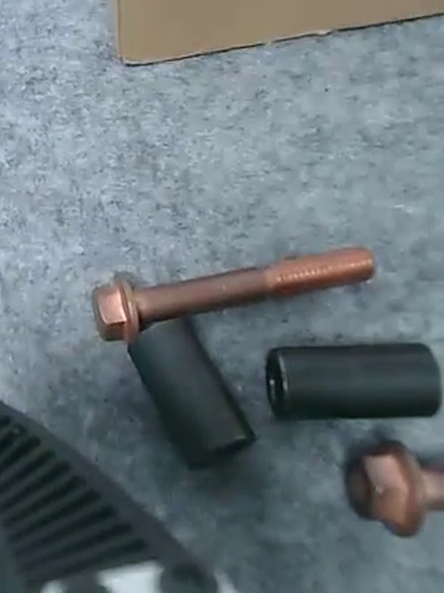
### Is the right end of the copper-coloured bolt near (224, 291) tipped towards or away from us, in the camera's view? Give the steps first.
Ends: right (374, 262); left (94, 315)
Axis, left to right (right, down, forward): (0.92, -0.19, 0.34)
Result: away

